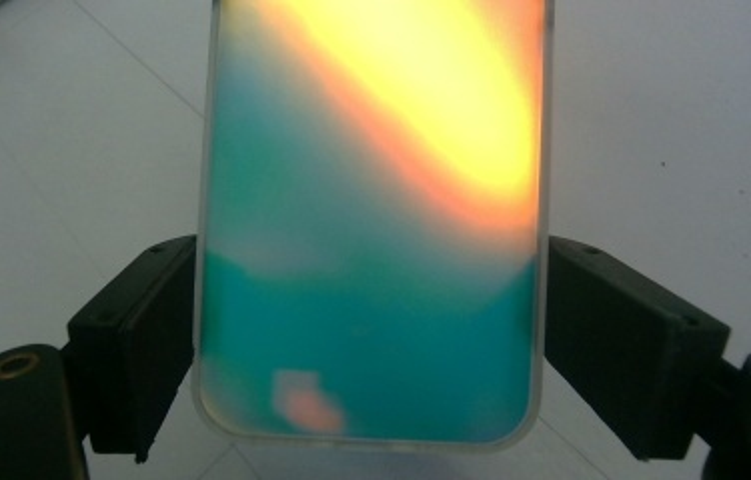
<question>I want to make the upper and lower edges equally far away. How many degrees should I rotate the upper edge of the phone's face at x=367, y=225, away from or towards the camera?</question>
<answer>Turn it 2 degrees towards the camera</answer>
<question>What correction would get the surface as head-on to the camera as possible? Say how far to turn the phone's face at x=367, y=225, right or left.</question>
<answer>Turn it 2 degrees left</answer>
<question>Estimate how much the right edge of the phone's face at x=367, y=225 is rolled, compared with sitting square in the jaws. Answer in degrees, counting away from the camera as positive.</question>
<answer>-4</answer>
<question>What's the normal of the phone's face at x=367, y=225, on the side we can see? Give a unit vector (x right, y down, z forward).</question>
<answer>(0.05, 0.00, -1.00)</answer>
